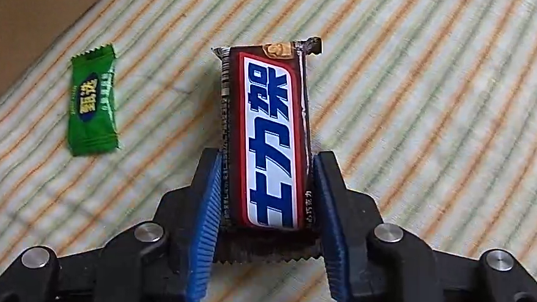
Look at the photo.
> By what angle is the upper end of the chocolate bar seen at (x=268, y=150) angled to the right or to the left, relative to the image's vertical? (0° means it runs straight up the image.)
1° to the left
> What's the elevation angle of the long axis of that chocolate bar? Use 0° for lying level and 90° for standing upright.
0°
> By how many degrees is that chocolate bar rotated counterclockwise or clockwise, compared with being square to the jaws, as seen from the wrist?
1° counterclockwise
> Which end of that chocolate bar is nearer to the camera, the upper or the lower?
The lower end
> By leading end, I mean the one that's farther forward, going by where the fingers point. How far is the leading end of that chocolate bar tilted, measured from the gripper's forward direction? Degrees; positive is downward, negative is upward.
-50
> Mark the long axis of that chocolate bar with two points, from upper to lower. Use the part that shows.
(x=265, y=38) and (x=270, y=261)
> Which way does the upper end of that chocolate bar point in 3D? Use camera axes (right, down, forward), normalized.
(-0.02, -0.98, 0.22)
